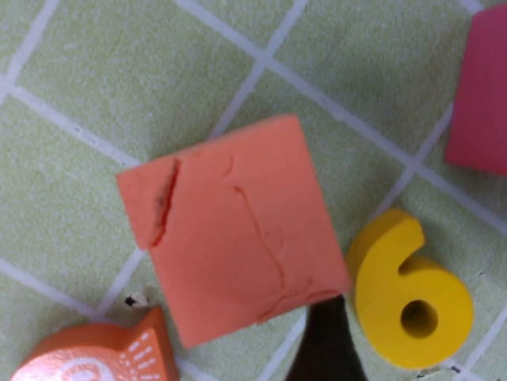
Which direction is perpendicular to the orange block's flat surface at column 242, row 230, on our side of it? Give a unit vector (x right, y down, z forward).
(0.08, 0.07, -0.99)
